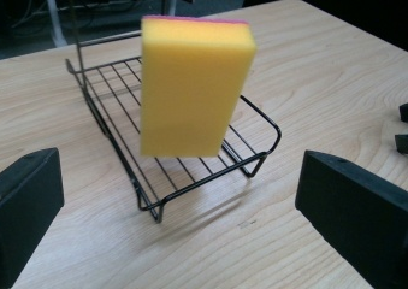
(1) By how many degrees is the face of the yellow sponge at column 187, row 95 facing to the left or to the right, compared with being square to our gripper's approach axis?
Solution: left by 3 deg
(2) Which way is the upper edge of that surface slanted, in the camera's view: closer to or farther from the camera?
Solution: closer
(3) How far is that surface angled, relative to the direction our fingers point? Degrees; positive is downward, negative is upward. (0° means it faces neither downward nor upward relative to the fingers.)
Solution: 31
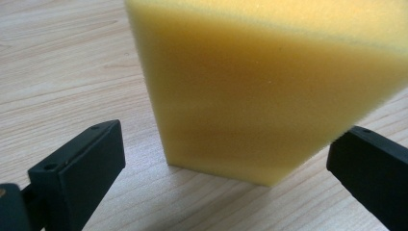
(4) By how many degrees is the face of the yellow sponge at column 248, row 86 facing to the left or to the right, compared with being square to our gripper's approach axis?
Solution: left by 14 deg
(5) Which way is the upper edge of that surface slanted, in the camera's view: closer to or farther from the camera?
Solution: closer
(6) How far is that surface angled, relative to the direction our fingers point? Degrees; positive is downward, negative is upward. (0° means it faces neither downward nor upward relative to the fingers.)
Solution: 39
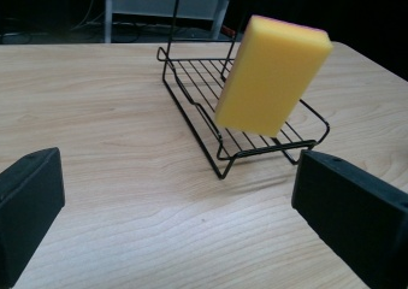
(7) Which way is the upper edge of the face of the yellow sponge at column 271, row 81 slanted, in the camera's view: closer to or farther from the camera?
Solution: closer
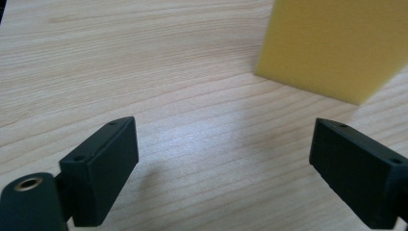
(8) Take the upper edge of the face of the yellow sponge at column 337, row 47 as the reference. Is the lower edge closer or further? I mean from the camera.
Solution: further
